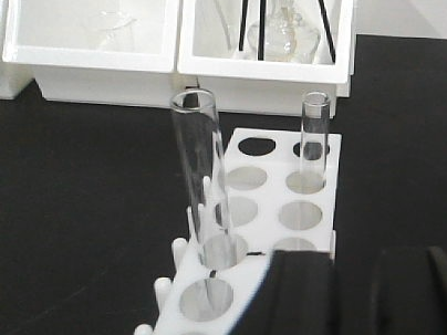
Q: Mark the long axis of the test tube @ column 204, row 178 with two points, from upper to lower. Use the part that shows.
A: column 190, row 88 and column 218, row 269
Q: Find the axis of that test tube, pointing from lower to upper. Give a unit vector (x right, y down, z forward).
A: x=-0.11, y=-0.81, z=-0.58
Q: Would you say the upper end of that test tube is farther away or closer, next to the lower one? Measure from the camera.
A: closer
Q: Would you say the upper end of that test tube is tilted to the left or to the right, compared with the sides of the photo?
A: left
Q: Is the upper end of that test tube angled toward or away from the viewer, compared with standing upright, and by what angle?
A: away by 2 degrees
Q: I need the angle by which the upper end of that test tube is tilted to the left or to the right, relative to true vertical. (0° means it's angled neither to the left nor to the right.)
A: left by 1 degree
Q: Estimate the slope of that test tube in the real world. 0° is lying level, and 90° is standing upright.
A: 88 degrees
